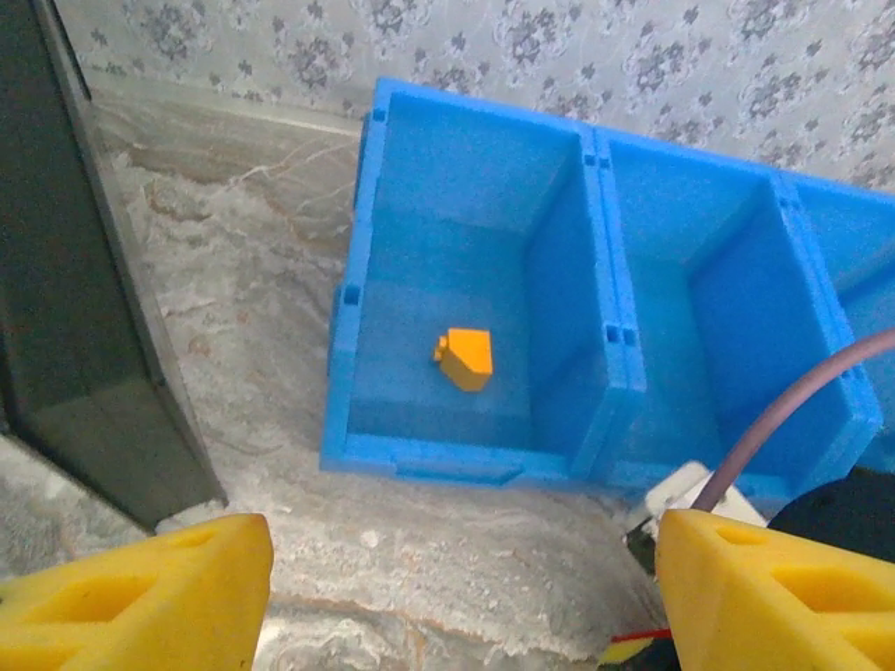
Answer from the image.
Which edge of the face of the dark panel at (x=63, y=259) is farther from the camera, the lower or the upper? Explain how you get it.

Normal (right, down, forward): (0.23, -0.46, -0.85)
Result: The upper edge

